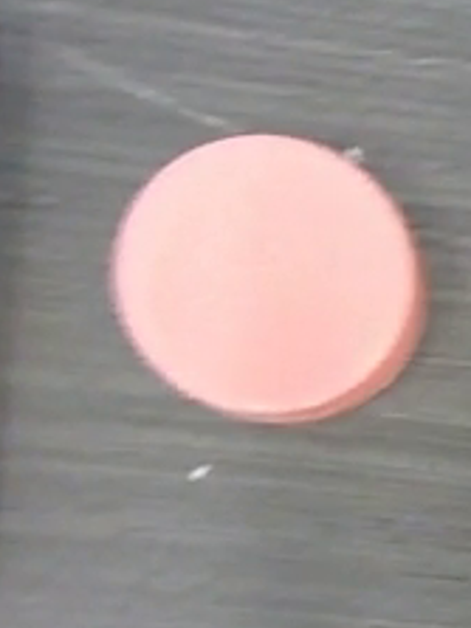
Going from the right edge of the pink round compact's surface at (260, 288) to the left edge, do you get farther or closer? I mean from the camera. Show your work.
Normal (right, down, forward): [-0.32, -0.17, -0.93]
Result: farther
